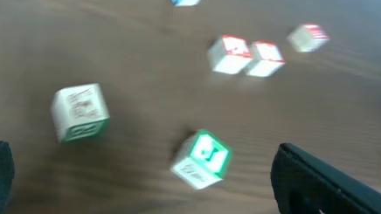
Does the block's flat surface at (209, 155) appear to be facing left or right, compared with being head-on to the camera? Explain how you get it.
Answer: Normal (right, down, forward): x=0.47, y=-0.42, z=-0.77
Result: Right.
